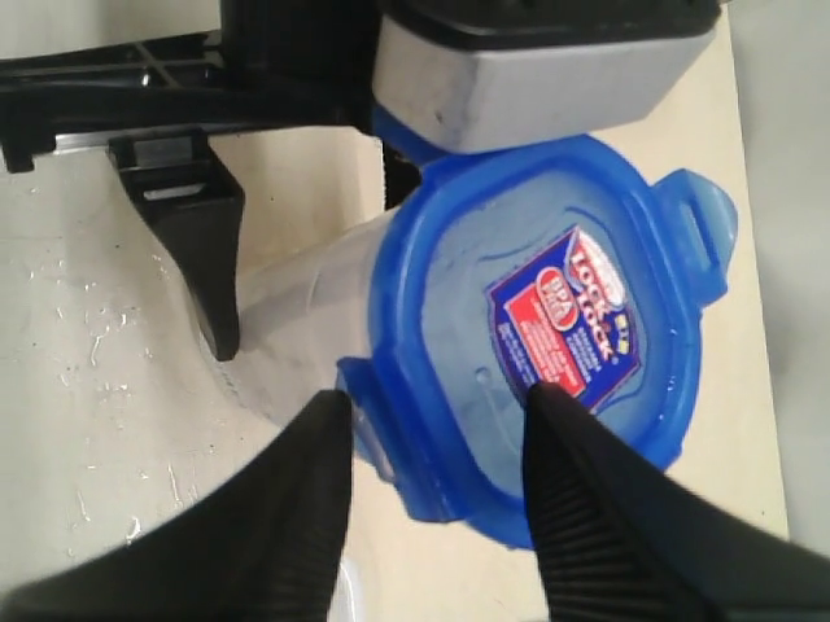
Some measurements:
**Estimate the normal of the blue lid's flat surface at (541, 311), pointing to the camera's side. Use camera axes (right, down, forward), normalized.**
(0.47, 0.01, -0.88)

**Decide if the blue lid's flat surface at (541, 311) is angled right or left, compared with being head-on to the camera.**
right

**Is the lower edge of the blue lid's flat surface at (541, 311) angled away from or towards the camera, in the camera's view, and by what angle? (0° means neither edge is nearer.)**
1 degree away

